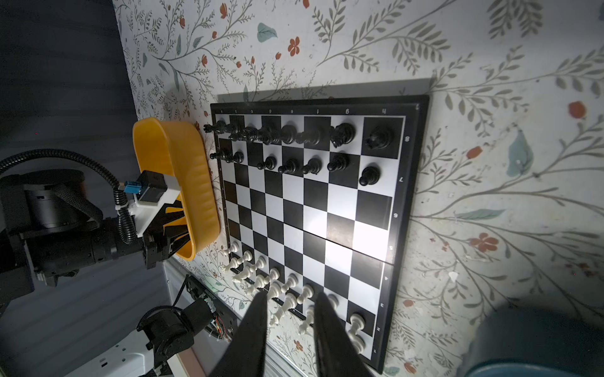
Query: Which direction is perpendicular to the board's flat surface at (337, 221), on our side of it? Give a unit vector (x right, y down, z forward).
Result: (-0.57, 0.28, -0.77)
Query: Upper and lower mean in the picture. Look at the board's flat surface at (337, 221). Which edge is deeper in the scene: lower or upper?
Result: Lower.
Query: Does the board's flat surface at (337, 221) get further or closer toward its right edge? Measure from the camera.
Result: Closer.
